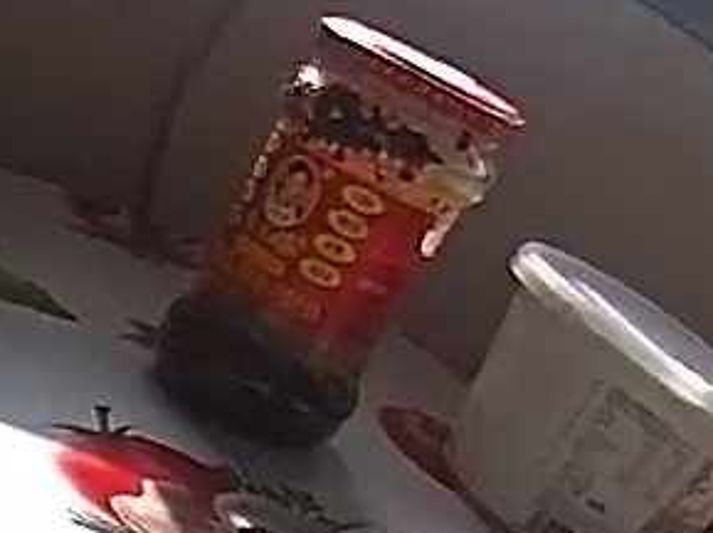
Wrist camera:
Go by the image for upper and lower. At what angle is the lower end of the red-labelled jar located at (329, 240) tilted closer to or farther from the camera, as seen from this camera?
11° farther from the camera
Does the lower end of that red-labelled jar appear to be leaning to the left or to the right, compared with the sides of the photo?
to the left
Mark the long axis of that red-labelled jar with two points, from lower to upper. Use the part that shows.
(225, 427) and (433, 57)
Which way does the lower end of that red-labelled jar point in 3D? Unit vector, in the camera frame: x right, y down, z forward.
[-0.48, 0.86, 0.20]
